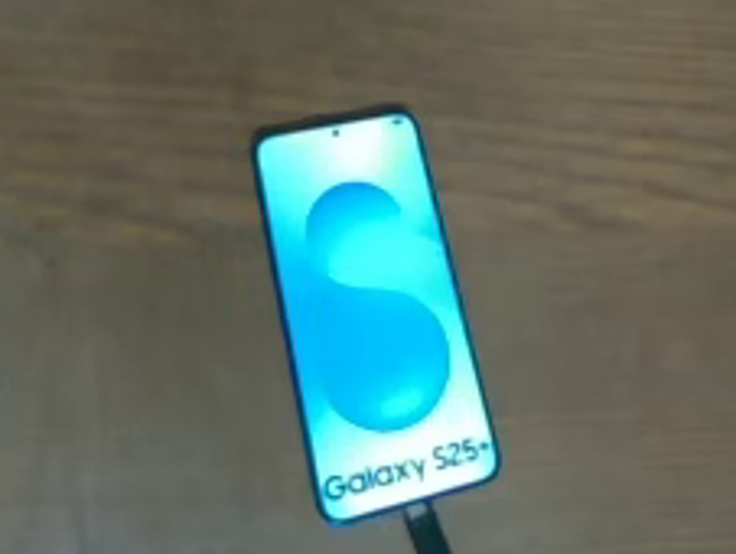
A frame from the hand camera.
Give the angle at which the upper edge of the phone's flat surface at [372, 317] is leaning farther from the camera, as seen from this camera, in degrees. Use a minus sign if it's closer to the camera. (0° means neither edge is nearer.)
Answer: 8
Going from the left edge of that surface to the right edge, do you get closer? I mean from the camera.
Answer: No.
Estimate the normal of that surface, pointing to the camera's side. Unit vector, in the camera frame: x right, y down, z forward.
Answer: (0.15, -0.17, -0.97)
